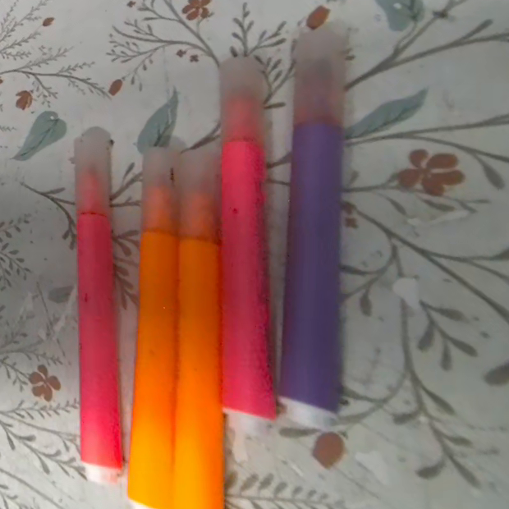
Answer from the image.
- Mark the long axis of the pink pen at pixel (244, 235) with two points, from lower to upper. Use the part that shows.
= (250, 435) and (238, 57)
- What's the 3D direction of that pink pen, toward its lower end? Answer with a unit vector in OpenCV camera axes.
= (-0.04, 0.98, -0.20)
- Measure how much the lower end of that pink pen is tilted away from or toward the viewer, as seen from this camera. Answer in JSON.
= {"direction": "toward", "degrees": 14}
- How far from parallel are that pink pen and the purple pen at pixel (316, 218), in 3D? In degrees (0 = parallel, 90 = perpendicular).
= 5°
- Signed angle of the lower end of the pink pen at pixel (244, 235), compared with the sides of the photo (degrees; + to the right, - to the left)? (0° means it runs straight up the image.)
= 2
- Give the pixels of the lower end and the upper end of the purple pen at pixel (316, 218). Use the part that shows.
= (309, 427) and (322, 24)
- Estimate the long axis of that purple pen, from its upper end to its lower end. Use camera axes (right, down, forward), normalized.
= (-0.13, 0.97, -0.19)
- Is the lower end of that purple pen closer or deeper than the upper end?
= Closer
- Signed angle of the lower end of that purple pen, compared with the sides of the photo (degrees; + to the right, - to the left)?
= -2
